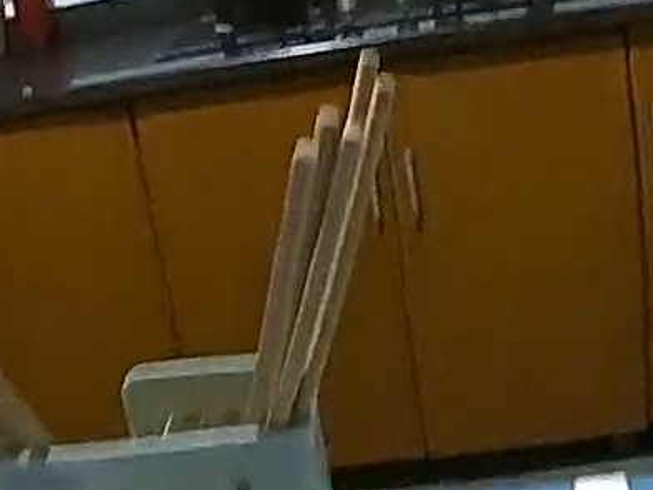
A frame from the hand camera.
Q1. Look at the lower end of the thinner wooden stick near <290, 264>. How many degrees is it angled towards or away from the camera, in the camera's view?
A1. 33° away from the camera

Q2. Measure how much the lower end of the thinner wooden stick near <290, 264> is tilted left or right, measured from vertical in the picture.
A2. 12° left

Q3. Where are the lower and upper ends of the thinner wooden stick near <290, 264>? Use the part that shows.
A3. <255, 421> and <324, 107>

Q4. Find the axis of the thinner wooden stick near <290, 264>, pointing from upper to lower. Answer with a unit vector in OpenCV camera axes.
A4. x=-0.20, y=0.84, z=0.51

